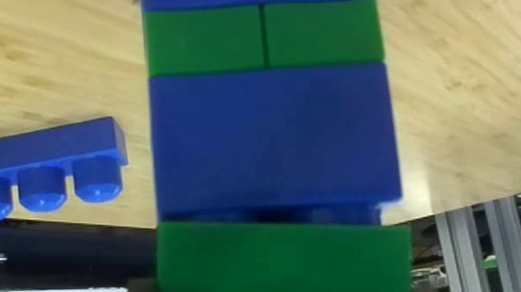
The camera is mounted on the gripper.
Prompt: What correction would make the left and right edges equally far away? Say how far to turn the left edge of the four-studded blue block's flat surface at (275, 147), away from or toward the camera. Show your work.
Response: Normal (right, down, forward): [0.07, -0.30, -0.95]
Result: turn it 5° away from the camera

